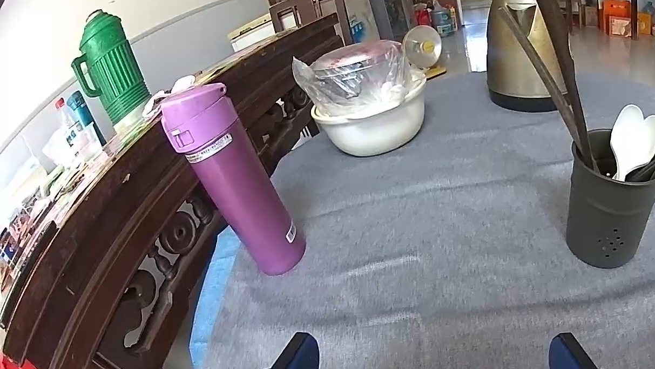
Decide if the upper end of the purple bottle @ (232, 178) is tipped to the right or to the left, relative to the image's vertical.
left
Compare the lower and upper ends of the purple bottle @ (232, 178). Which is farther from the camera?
lower
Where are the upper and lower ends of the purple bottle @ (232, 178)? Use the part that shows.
(183, 85) and (291, 268)
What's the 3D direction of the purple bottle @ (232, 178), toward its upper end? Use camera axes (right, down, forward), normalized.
[-0.35, -0.77, -0.53]
